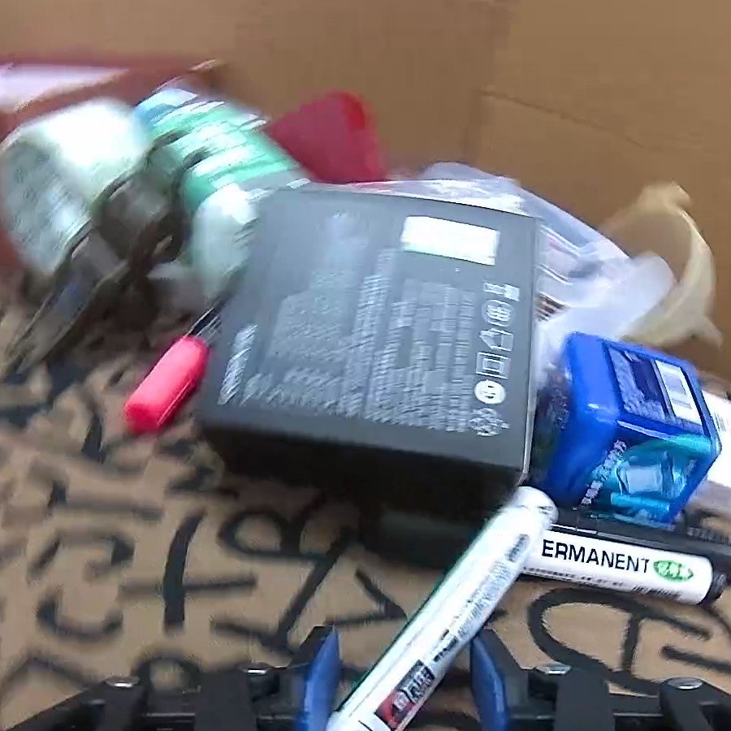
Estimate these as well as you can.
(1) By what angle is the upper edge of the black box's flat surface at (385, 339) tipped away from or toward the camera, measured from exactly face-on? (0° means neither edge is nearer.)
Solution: 31 deg away from the camera
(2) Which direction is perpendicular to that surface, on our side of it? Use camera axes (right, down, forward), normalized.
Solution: [-0.03, -0.48, -0.88]
